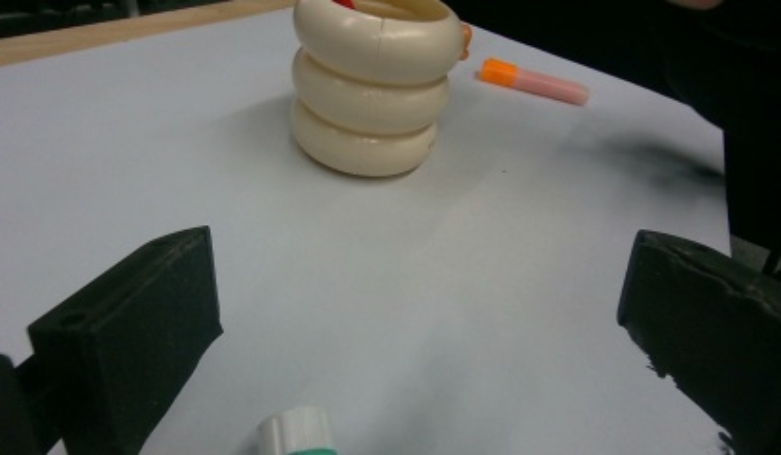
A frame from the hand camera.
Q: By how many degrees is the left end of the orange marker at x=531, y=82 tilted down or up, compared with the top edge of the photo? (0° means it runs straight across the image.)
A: Up by 16°
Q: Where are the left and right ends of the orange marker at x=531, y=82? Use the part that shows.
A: x=478, y=67 and x=587, y=98
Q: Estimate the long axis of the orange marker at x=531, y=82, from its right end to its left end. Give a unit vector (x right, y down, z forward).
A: x=-0.96, y=-0.27, z=-0.02
